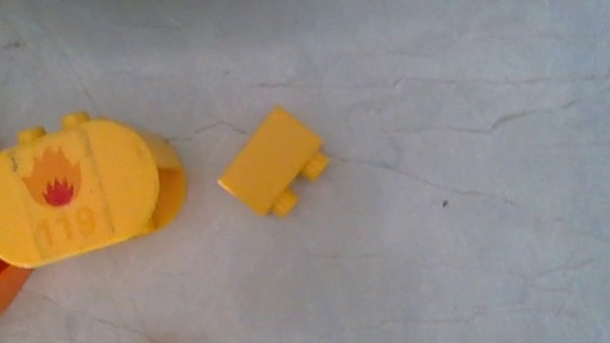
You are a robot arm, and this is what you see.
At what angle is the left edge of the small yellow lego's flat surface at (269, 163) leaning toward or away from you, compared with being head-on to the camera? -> Away by 5°.
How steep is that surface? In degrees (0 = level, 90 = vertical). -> 2°.
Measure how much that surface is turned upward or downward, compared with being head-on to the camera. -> Up by 3°.
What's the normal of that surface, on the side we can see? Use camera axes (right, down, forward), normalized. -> (-0.03, -0.04, -1.00)
